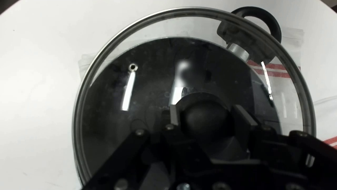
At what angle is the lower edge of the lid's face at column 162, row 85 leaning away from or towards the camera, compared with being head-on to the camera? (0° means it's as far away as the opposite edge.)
7° towards

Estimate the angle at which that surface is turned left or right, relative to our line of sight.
3° right

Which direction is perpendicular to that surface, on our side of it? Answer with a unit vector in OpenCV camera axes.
x=0.08, y=-0.08, z=-0.99

